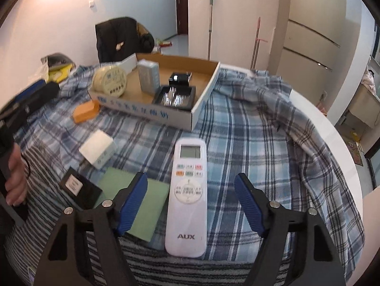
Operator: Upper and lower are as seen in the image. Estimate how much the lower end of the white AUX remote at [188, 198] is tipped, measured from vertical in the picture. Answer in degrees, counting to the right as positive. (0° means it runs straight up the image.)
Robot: -3
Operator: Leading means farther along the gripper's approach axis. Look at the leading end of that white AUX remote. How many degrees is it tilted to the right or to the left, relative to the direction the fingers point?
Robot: 3° right
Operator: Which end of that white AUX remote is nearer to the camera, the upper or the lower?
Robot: lower
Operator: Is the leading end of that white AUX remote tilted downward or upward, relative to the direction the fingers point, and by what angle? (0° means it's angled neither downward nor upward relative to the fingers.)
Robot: 35° up
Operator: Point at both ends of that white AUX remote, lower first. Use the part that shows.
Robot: [185, 257] and [191, 137]
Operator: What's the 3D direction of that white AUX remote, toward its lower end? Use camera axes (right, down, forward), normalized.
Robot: x=-0.04, y=0.80, z=-0.60
